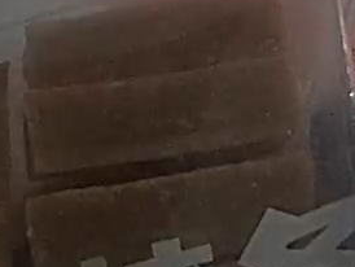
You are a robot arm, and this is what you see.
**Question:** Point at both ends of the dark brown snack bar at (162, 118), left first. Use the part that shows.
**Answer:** (26, 136) and (297, 96)

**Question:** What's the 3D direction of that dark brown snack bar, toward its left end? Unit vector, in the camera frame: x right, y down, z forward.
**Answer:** (-0.97, 0.13, -0.18)

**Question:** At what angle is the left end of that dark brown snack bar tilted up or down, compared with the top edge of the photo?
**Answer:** 8 deg down

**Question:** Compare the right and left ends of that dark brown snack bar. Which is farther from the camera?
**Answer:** right

